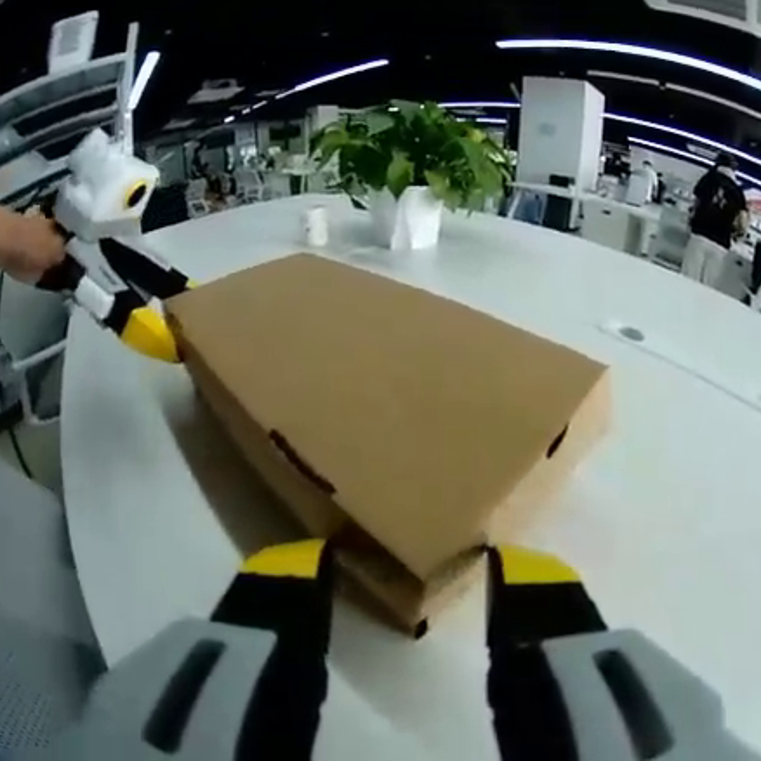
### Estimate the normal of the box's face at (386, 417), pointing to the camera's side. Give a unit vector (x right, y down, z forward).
[-0.05, -0.81, -0.59]

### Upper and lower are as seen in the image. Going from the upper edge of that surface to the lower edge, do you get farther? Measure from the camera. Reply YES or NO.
NO

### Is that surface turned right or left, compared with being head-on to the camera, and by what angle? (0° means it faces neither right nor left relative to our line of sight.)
4° left

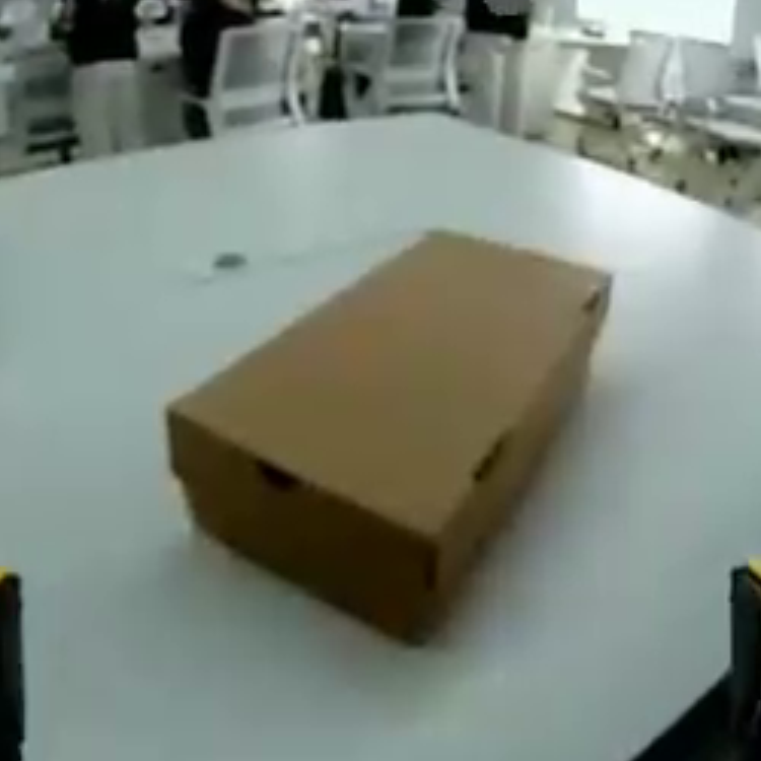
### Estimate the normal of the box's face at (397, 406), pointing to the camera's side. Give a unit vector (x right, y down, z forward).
[0.02, -0.82, -0.58]

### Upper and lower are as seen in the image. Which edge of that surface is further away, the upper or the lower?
Upper

